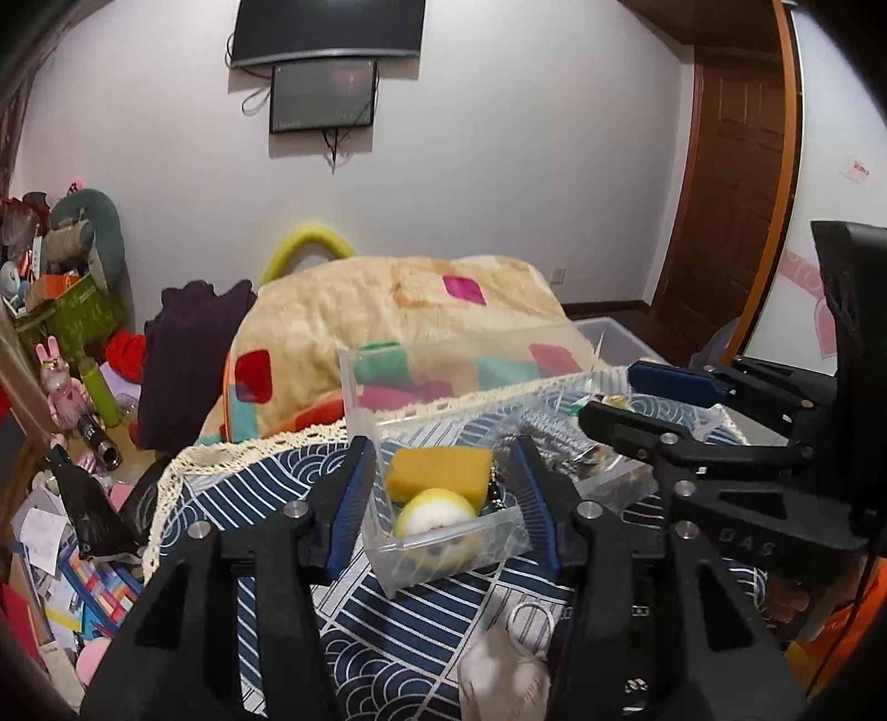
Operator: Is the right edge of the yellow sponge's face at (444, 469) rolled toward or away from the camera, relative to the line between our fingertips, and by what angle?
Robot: 1° away
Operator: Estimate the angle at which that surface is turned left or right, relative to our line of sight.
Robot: 3° right
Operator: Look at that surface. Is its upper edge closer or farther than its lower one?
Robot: Farther
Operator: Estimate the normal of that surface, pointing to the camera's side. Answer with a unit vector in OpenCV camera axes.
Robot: [0.03, -0.83, -0.56]
